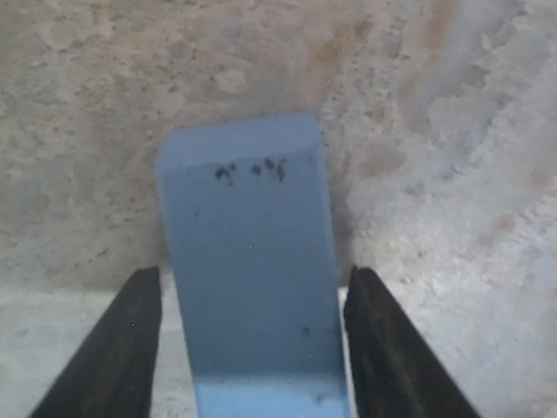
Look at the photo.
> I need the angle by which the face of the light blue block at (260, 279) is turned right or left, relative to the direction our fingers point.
left by 2 degrees
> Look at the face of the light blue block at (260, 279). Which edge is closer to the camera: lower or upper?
the upper edge
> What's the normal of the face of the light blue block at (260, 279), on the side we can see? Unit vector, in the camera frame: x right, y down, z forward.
x=0.02, y=0.48, z=-0.88
